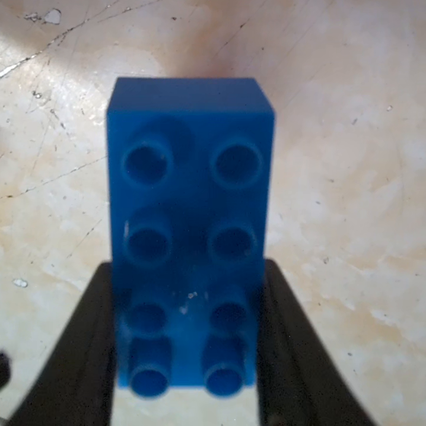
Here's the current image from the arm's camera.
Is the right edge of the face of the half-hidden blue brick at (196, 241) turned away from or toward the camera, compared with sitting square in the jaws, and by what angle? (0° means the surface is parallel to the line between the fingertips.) away by 2°
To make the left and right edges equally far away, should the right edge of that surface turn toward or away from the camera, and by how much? turn it toward the camera by 6°
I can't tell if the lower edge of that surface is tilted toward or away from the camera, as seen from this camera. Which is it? away
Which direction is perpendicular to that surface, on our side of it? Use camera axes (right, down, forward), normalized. x=0.12, y=0.48, z=-0.87
